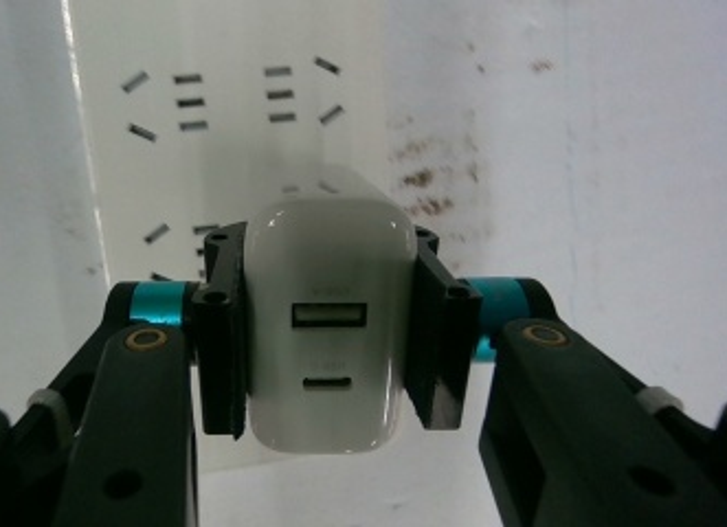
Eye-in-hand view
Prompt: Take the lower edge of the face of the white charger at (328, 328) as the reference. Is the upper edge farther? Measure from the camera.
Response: Nope

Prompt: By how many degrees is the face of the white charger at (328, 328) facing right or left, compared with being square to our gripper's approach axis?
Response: 1° left

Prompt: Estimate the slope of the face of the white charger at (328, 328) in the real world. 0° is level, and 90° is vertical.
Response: 10°

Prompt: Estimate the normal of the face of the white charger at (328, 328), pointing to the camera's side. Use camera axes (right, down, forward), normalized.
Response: x=0.18, y=0.27, z=-0.95

